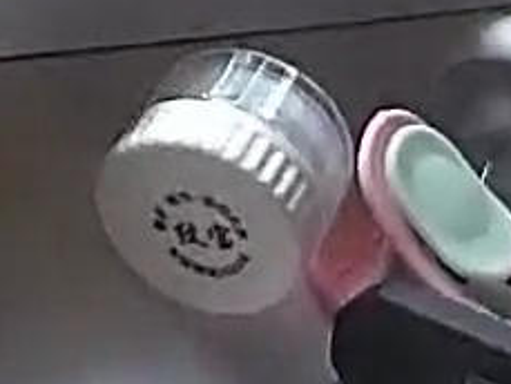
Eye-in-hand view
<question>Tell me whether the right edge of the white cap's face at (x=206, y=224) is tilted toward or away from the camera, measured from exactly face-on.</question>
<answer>Toward</answer>
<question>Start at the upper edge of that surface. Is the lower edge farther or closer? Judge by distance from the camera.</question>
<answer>Farther</answer>
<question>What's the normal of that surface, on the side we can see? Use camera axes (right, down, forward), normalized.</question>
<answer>[-0.39, 0.61, -0.69]</answer>
